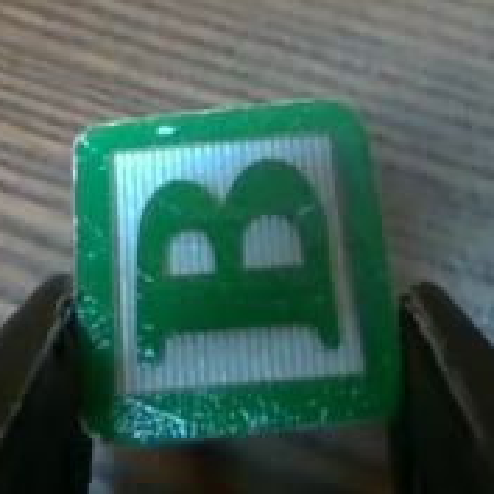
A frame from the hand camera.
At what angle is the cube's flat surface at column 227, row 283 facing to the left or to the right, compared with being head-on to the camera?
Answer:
4° to the left
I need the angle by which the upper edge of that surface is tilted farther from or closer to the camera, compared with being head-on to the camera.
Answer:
4° farther from the camera
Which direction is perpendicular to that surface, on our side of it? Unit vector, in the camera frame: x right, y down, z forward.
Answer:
[-0.06, -0.11, -0.99]
